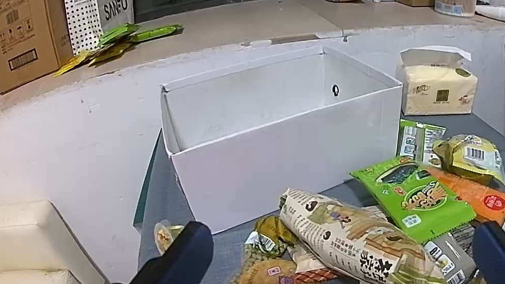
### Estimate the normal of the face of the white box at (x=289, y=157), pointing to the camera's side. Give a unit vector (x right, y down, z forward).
[0.31, 0.48, -0.82]

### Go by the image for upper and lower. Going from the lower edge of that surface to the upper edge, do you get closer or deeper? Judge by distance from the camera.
closer

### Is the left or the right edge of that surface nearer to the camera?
left

